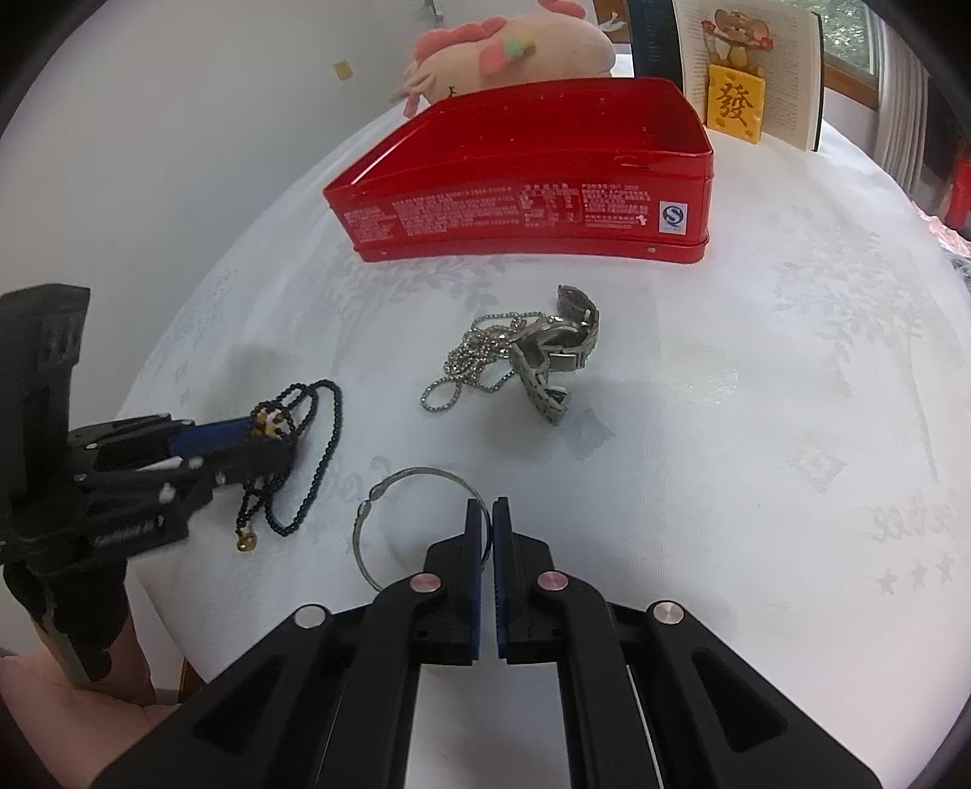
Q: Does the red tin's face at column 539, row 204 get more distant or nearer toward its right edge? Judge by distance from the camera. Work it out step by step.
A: Normal (right, down, forward): (-0.30, 0.83, -0.47)
Result: Nearer
